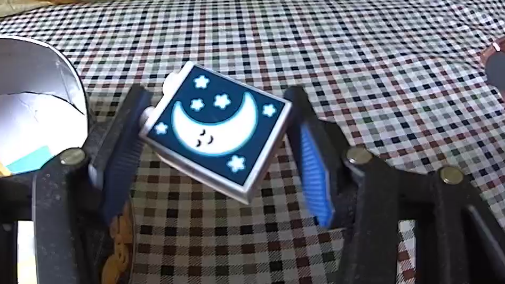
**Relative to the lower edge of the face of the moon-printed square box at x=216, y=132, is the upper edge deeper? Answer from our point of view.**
yep

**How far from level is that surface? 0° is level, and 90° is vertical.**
24 deg

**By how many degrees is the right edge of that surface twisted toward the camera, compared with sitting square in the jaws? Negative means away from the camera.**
5

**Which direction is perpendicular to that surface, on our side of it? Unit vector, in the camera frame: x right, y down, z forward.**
x=0.02, y=-0.29, z=-0.96

